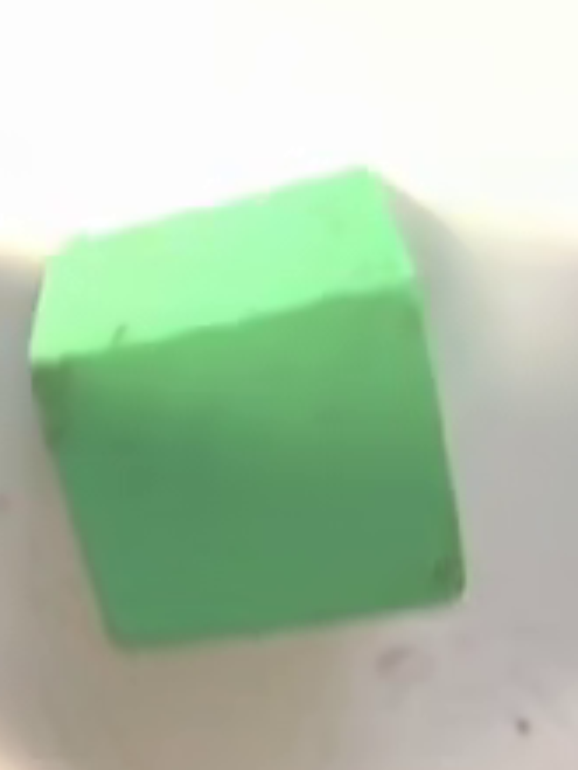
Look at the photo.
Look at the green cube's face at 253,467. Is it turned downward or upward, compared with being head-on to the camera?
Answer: Downward.
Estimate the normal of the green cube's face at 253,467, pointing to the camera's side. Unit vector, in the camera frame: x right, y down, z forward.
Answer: (0.08, 0.40, -0.91)
